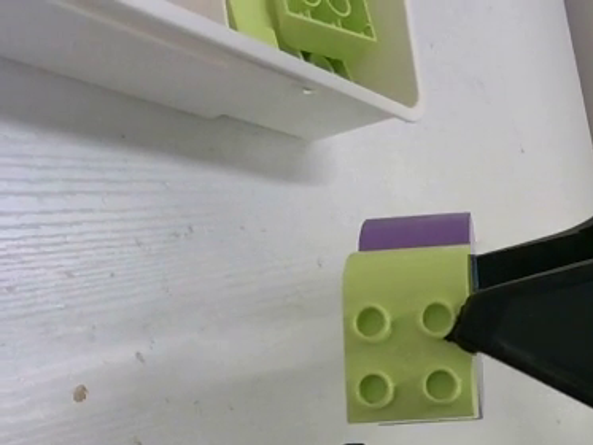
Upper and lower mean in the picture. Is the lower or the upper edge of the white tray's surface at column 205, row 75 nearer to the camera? upper
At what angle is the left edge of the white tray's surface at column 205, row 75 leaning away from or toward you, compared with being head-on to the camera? 2 degrees toward
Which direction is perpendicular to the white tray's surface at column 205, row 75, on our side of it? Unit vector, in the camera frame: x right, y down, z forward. (0.06, 0.98, -0.17)
